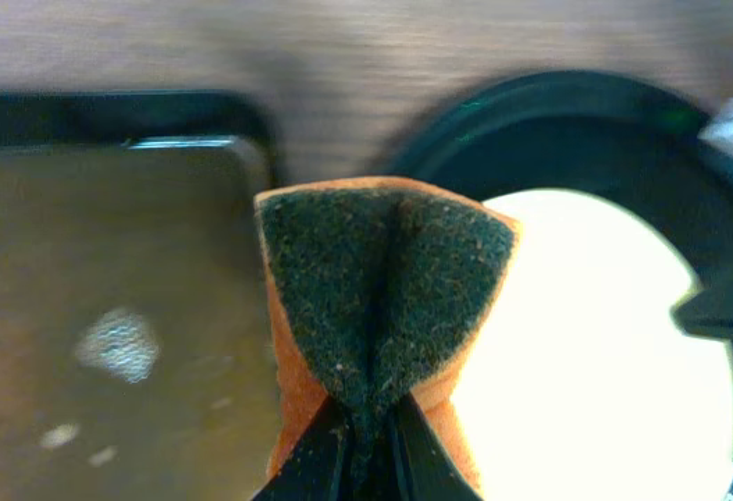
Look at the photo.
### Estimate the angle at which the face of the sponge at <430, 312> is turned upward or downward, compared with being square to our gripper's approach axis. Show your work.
Normal (right, down, forward): (-0.06, -0.15, -0.99)
Fingers: (0.00, -0.44, 0.90)
Result: 34 degrees upward

